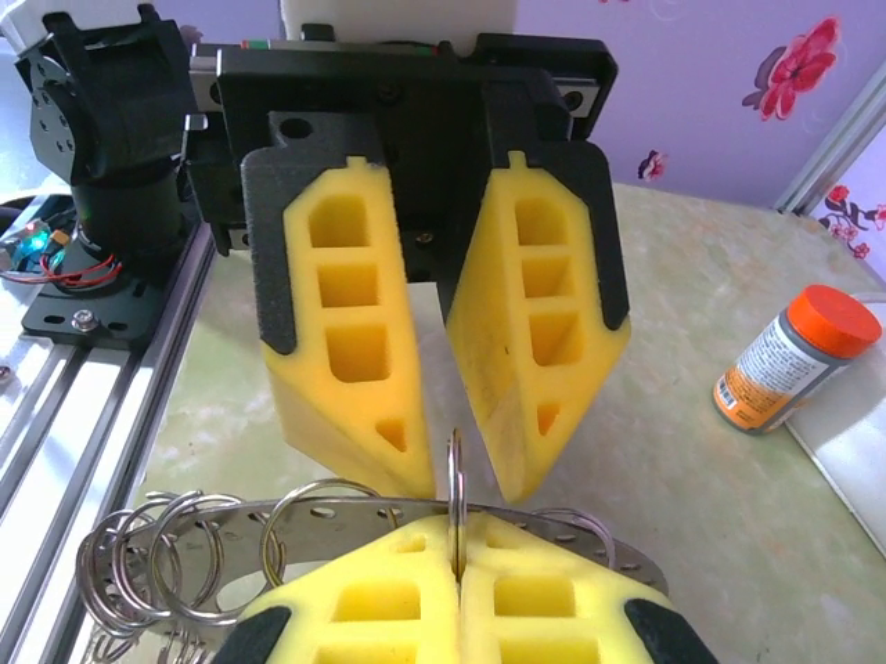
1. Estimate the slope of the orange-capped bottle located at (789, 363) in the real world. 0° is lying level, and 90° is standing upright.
88°
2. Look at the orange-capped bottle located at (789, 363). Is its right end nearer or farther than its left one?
nearer
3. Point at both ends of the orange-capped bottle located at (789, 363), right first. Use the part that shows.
(854, 299) and (729, 421)
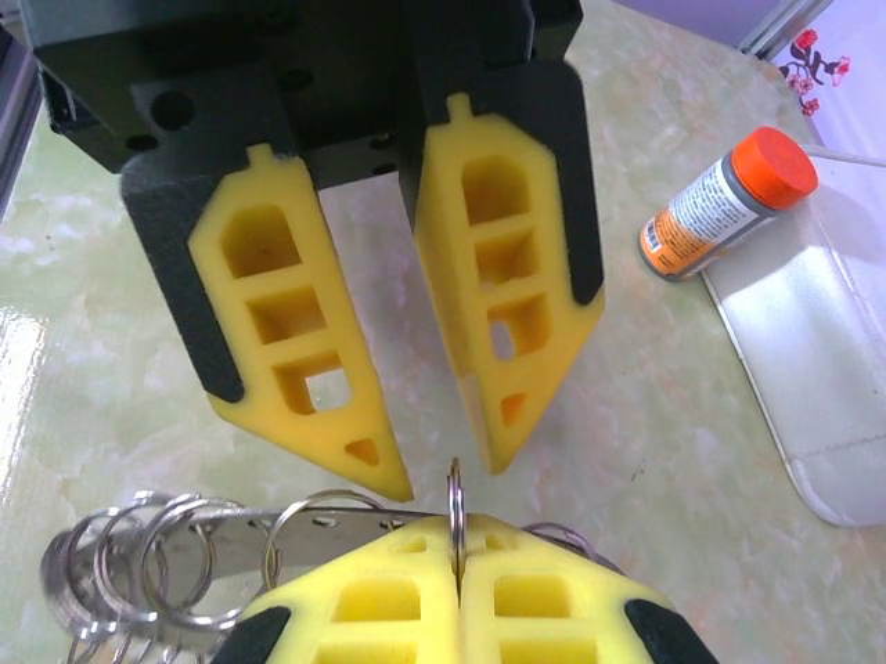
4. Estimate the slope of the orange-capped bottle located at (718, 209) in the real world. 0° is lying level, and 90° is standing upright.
89°
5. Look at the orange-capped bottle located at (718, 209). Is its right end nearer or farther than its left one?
nearer
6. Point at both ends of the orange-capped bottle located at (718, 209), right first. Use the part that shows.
(799, 146) and (647, 265)
